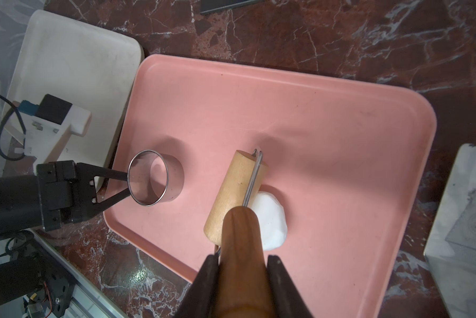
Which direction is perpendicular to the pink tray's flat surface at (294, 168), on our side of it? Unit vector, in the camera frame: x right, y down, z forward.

[-0.35, -0.06, -0.93]

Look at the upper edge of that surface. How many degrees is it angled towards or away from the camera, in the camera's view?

1 degree away

